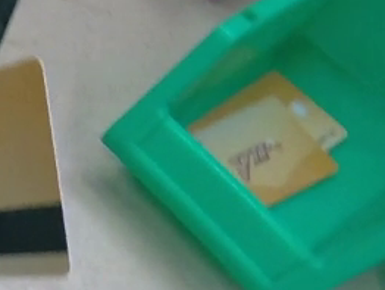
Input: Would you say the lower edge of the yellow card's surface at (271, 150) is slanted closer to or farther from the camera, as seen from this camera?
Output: closer
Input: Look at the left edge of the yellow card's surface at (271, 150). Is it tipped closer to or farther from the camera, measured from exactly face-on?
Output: closer
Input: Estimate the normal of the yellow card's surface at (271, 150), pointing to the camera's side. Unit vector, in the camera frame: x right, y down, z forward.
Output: x=0.47, y=-0.51, z=-0.72
